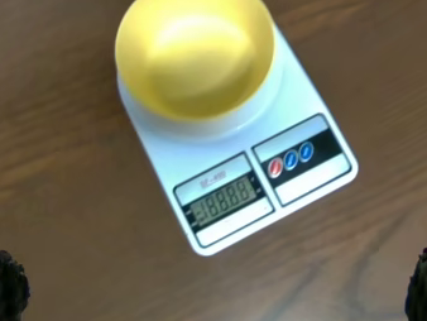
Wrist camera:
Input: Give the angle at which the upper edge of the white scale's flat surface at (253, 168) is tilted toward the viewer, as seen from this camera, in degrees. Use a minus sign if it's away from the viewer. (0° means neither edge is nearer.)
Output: -5
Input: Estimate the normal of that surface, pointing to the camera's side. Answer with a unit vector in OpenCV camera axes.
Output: [-0.02, -0.10, -0.99]
